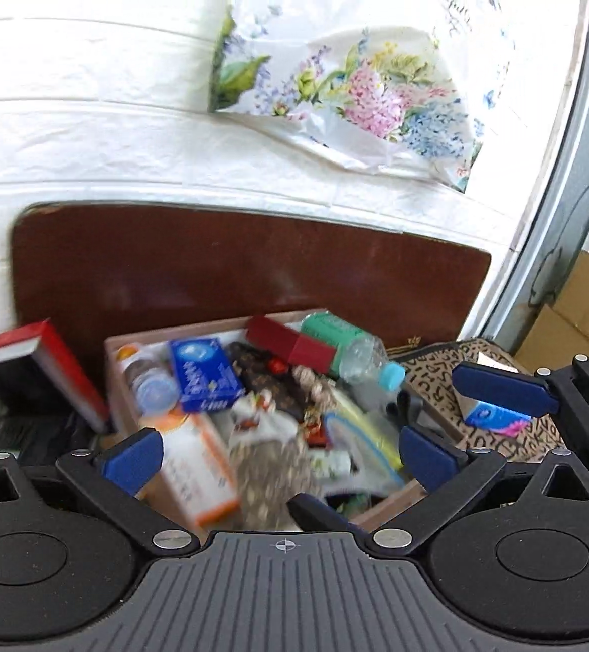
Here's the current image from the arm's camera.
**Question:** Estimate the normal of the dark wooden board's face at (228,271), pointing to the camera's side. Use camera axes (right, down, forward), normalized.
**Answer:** x=0.54, y=0.51, z=-0.67

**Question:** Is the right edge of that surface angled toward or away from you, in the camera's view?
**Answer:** Away.

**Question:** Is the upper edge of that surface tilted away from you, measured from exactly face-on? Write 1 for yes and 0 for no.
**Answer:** 0

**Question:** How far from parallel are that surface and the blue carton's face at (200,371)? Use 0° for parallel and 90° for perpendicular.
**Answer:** 84°.

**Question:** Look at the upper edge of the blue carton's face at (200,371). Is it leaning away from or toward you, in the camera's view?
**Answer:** Away.

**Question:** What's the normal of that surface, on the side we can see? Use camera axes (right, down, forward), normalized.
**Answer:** x=0.12, y=-0.90, z=-0.43

